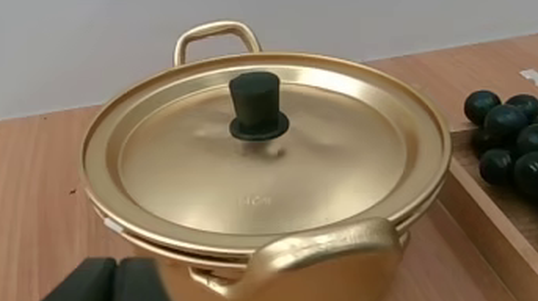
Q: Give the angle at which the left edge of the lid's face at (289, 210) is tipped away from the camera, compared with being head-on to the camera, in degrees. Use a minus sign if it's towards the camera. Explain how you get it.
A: Normal (right, down, forward): (-0.06, -0.84, -0.54)
Result: 3
